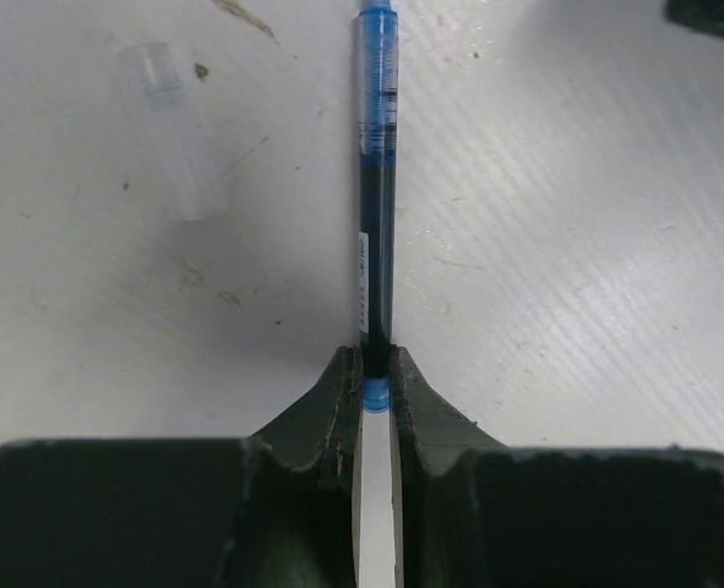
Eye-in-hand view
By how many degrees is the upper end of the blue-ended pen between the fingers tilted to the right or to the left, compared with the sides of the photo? 0°
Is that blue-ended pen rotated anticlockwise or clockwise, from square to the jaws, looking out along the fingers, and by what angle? Clockwise by 1°
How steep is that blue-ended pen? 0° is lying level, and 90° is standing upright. 2°
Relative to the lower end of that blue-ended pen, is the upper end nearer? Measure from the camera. Yes
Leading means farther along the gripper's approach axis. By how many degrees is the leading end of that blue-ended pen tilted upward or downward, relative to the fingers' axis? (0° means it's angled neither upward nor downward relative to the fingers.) Up by 62°
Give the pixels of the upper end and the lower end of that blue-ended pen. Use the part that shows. (378, 0) and (375, 410)
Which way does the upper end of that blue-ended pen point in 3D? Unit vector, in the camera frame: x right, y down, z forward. (0.00, -0.93, -0.36)
